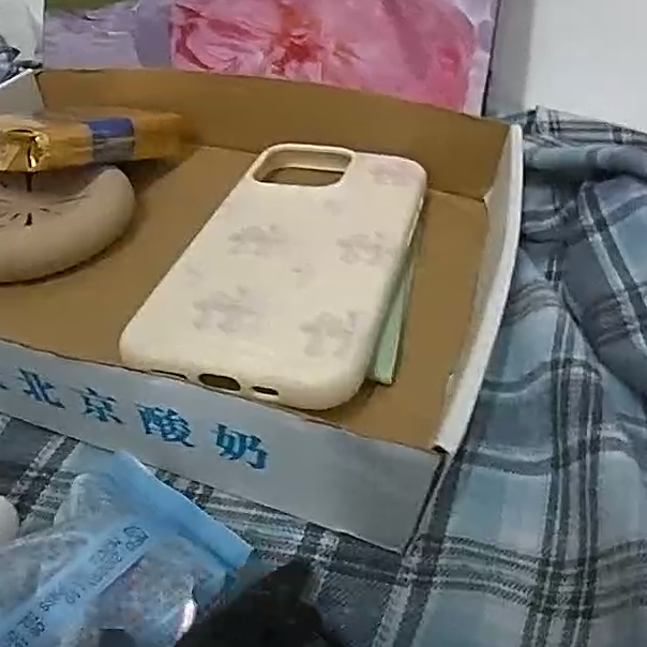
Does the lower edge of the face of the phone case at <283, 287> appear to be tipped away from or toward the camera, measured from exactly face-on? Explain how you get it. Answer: Normal (right, down, forward): [-0.04, -0.78, -0.62]
Result: Toward
